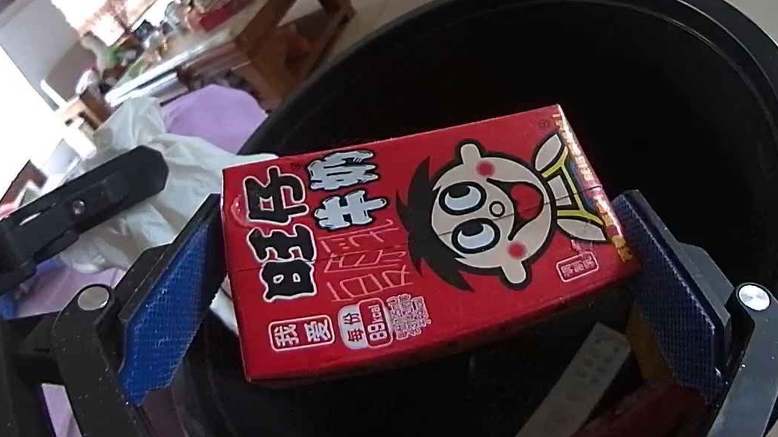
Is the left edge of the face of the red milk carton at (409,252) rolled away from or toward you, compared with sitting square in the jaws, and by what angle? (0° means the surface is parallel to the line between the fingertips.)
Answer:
1 degree toward me
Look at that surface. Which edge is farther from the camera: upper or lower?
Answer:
the upper edge
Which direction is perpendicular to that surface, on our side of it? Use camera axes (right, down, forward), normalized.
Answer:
(-0.02, -0.38, -0.93)
